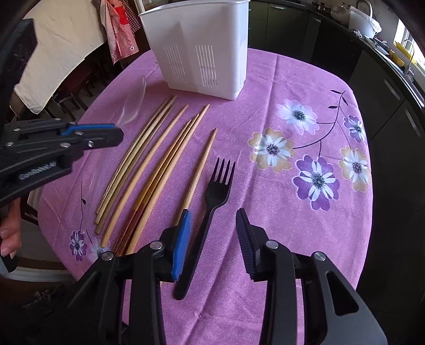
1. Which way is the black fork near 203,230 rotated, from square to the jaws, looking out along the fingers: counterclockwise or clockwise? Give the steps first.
Ends: upper 228,160; lower 177,299
Axis, lower to upper (right, down, forward): x=0.33, y=-0.88, z=0.34
Fingers: x=-0.01, y=-0.24, z=0.97
Result: clockwise
